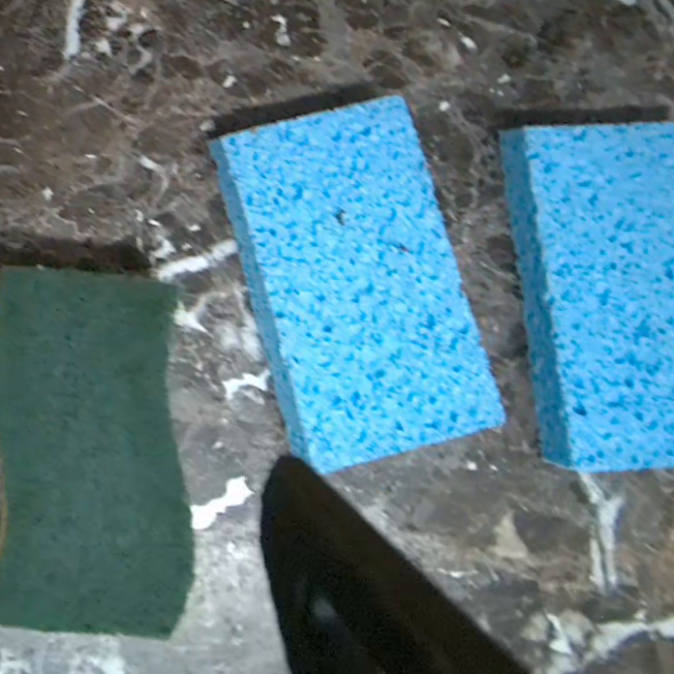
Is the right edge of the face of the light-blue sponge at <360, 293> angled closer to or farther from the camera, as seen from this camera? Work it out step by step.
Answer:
Normal (right, down, forward): x=0.50, y=0.10, z=-0.86
Result: Farther from the camera
